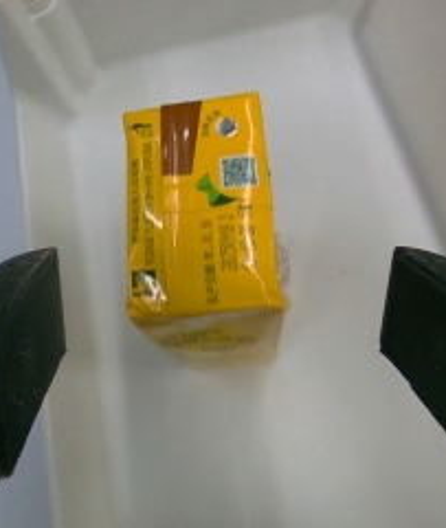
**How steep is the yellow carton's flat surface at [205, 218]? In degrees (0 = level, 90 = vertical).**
4 degrees

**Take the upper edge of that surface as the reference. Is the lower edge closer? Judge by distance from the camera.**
yes

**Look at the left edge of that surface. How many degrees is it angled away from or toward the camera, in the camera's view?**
9 degrees away from the camera

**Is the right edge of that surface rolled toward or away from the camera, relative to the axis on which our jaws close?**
toward the camera

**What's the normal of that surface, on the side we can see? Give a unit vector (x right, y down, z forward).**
(-0.10, -0.27, -0.96)

